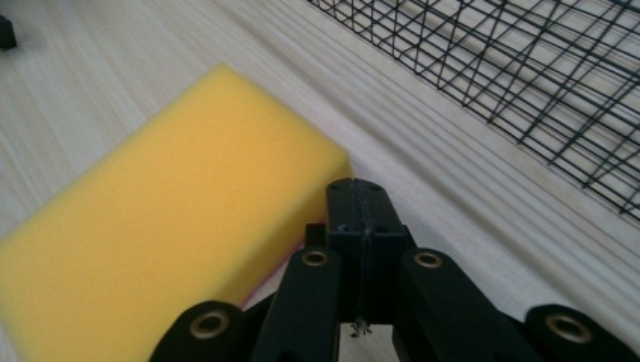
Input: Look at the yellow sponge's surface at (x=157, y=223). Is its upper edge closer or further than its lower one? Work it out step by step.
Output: Normal (right, down, forward): (-0.11, -0.40, -0.91)
Result: Further.
